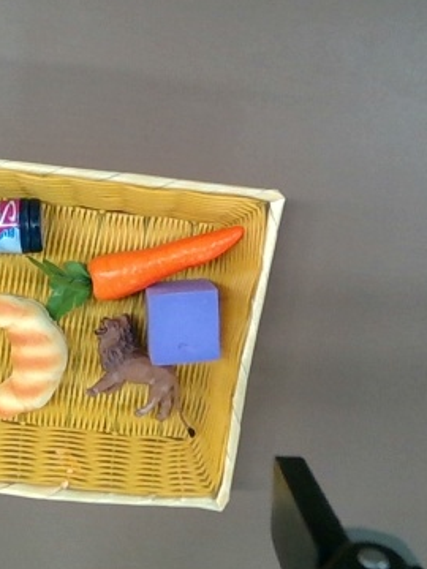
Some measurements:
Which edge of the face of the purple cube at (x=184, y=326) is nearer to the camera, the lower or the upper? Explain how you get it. Normal (right, down, forward): [0.13, 0.15, -0.98]
Result: upper
